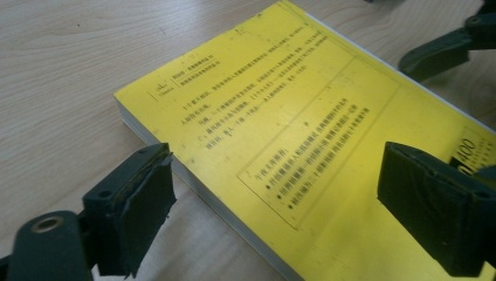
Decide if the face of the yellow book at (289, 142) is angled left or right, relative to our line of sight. Right
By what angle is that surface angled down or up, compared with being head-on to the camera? Up by 29°
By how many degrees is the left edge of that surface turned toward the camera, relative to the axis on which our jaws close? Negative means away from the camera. 7
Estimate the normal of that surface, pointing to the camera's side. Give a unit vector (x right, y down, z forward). x=0.12, y=-0.48, z=-0.87
